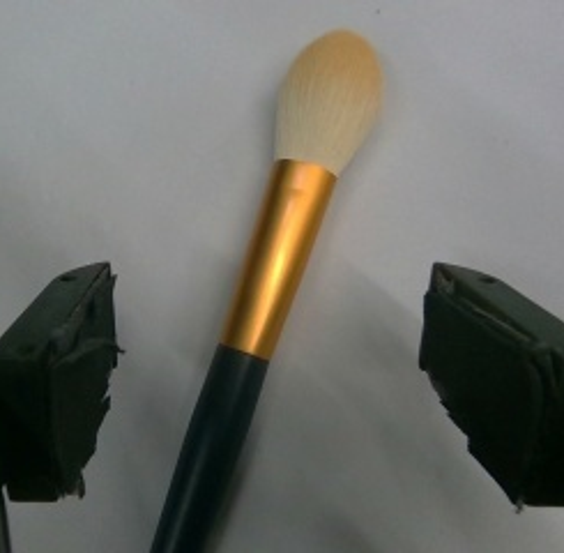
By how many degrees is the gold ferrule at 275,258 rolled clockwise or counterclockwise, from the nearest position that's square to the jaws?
20 degrees clockwise
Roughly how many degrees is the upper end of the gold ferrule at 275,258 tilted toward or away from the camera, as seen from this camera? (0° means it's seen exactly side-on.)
13 degrees away from the camera
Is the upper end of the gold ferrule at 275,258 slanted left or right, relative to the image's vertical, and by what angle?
17 degrees right
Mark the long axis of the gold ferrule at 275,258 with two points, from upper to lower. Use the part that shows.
305,161 and 246,353
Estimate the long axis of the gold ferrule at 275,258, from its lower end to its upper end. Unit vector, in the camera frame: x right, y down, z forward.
[0.29, -0.94, 0.19]
